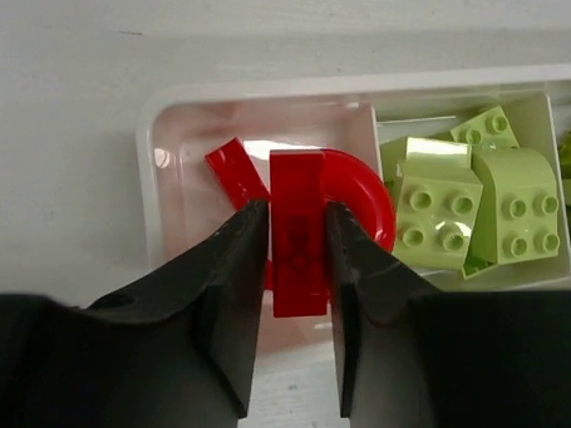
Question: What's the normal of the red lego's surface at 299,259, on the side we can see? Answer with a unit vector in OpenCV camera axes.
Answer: (0.09, 0.07, -0.99)

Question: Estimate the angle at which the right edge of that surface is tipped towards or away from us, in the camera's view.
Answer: Away by 7°.

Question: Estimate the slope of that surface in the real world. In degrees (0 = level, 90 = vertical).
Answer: 6°.

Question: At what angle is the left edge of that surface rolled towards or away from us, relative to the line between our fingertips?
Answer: Towards by 9°.

